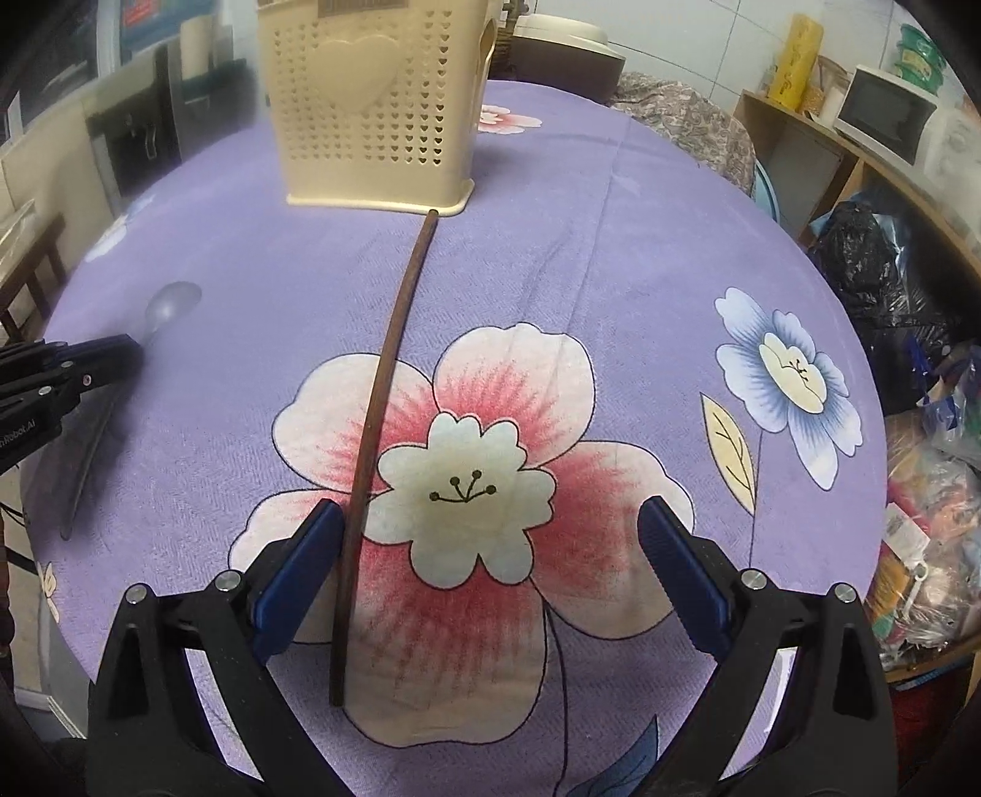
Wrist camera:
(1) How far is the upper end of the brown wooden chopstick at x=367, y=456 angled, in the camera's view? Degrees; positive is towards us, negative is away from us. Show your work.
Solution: Ends: upper x=433, y=209; lower x=337, y=706
Axis, lower to upper (right, down, forward): (0.05, -0.85, 0.53)
Result: -34
